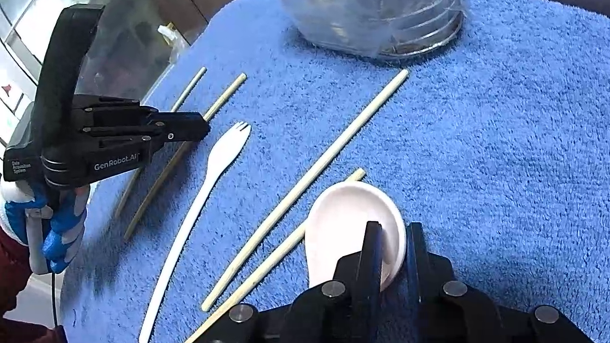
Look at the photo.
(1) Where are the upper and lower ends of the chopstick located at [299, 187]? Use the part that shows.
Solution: [407, 70] and [201, 309]
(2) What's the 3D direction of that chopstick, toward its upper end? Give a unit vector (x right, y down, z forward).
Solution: (0.67, -0.74, 0.02)
